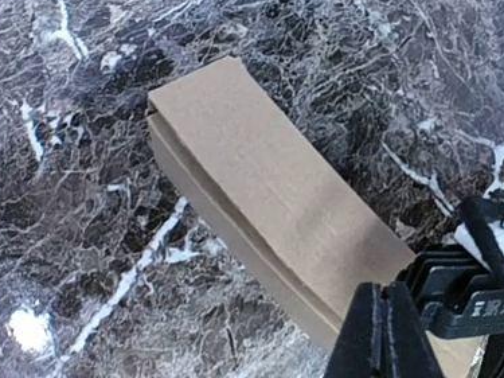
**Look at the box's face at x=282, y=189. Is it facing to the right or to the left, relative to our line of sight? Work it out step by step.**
Normal (right, down, forward): (0.16, -0.23, -0.96)
Result: Right

